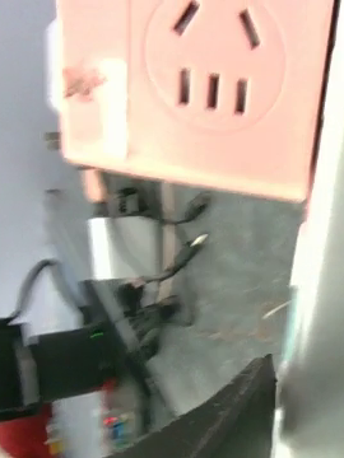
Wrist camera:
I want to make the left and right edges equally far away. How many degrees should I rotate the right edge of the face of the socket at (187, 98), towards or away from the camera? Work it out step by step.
Normal (right, down, forward): [-0.16, 0.19, -0.97]
Result: turn it away from the camera by 8 degrees
